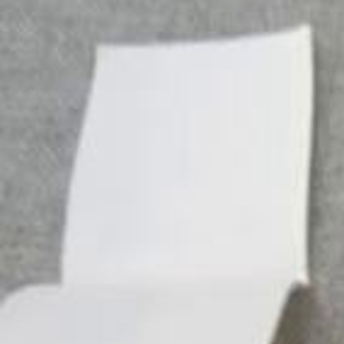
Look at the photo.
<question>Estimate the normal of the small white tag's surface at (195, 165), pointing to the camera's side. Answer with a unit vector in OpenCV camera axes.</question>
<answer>[-0.33, -0.55, -0.77]</answer>
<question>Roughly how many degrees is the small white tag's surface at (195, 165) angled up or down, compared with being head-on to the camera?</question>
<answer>up by 36 degrees</answer>
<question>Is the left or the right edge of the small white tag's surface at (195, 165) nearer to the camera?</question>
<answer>the right edge</answer>
